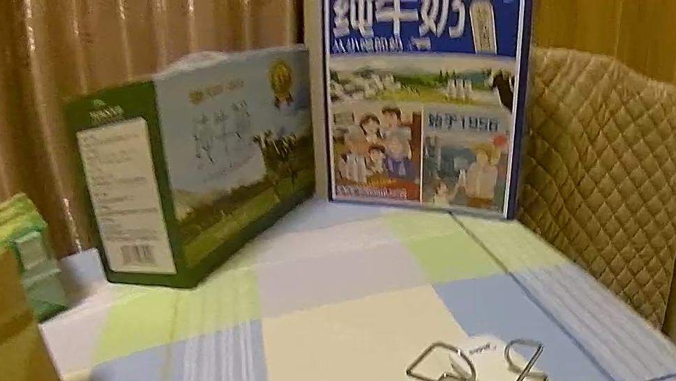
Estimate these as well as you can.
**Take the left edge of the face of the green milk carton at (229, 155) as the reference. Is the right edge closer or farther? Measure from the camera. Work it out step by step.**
Normal (right, down, forward): x=0.91, y=0.06, z=-0.41
Result: Farther

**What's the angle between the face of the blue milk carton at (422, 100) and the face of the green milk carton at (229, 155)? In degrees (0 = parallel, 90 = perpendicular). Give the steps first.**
Normal (right, down, forward): x=-0.41, y=0.30, z=-0.86
Other normal: x=0.91, y=0.06, z=-0.41
Result: 90°

